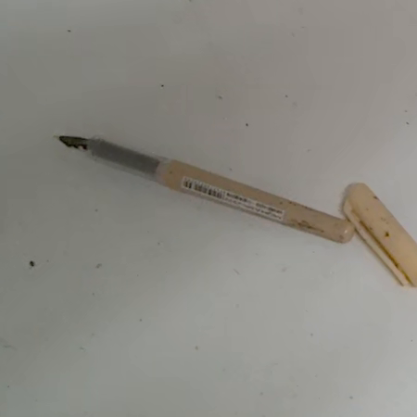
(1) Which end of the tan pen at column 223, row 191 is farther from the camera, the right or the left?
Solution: left
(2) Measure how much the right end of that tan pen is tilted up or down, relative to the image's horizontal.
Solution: 19° down
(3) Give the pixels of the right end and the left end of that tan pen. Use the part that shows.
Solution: column 354, row 235 and column 59, row 135
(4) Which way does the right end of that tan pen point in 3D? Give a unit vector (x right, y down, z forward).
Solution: (0.88, 0.32, -0.36)
